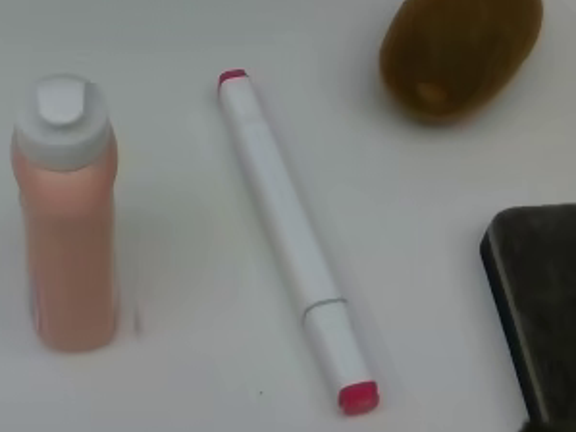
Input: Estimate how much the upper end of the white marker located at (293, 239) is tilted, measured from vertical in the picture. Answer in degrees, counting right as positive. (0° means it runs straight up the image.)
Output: -21
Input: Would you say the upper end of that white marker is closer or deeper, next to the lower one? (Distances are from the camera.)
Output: Deeper.
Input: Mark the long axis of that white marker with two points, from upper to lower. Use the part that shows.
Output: (228, 71) and (361, 414)
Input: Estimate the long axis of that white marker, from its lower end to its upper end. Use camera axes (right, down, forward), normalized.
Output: [-0.31, -0.80, 0.51]
